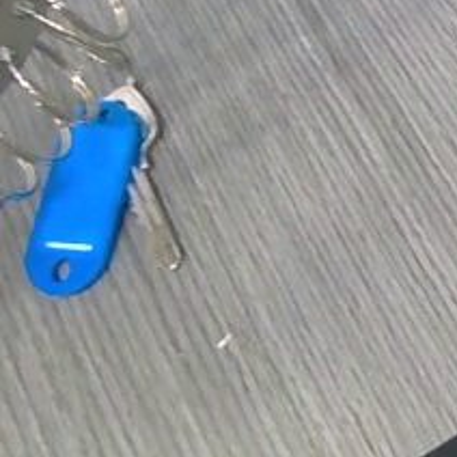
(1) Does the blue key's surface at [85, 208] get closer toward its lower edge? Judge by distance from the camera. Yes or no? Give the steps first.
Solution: Normal (right, down, forward): (-0.57, -0.26, -0.78)
Result: yes
